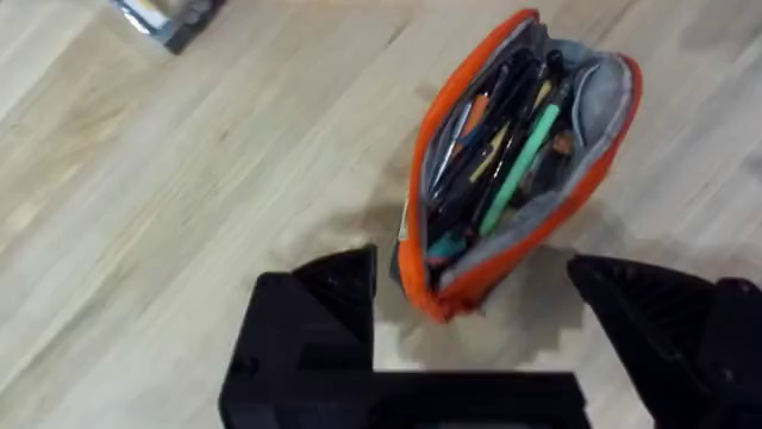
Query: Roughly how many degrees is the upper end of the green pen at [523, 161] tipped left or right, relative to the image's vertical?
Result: 30 degrees right.
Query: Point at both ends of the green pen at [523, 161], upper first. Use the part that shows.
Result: [570, 79] and [481, 235]
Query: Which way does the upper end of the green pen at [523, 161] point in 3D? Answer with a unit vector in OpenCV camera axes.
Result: (0.50, -0.87, 0.03)
